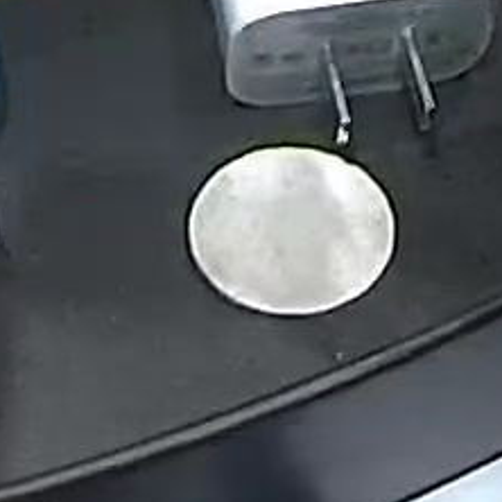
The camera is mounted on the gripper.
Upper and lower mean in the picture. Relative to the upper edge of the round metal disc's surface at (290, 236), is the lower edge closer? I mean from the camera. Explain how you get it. Normal (right, down, forward): [0.08, -0.42, -0.90]
Result: Yes.
